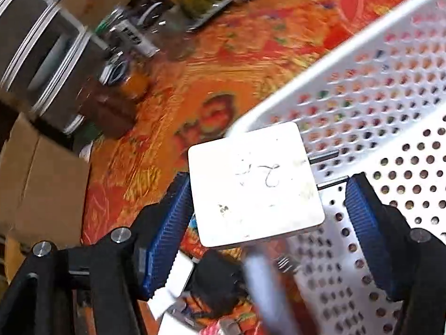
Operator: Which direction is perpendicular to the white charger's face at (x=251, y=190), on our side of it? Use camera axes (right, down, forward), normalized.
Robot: (-0.27, -0.33, -0.91)
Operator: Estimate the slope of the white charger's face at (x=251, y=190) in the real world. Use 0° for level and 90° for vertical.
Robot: 25 degrees.
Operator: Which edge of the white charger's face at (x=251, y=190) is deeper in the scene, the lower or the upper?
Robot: Upper.
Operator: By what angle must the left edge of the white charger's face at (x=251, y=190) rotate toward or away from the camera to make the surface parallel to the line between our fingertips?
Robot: Turn it 8 degrees toward the camera.
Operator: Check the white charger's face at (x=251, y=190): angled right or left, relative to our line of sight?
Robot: Left.
